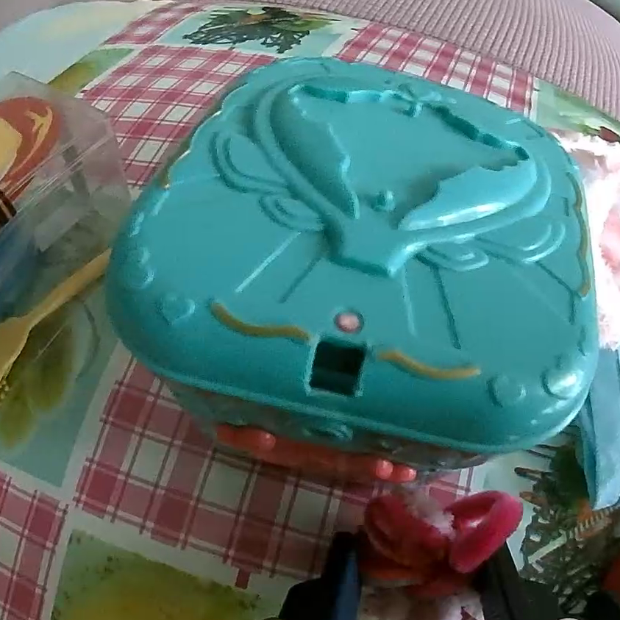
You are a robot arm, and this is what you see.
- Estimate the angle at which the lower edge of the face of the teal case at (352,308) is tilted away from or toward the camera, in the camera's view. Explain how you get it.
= Normal (right, down, forward): (-0.08, -0.46, -0.89)
Result: 27 degrees toward
